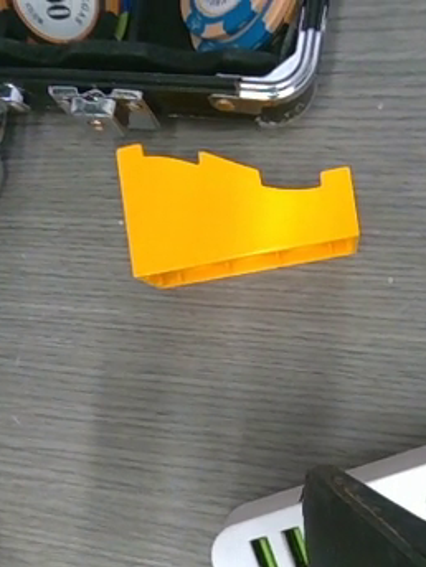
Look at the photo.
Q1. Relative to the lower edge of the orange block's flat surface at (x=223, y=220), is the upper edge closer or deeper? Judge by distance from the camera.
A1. Deeper.

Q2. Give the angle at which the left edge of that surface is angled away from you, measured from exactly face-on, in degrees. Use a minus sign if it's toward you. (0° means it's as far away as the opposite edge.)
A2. 9

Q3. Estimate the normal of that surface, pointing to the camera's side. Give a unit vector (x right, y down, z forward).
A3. [-0.17, -0.09, -0.98]

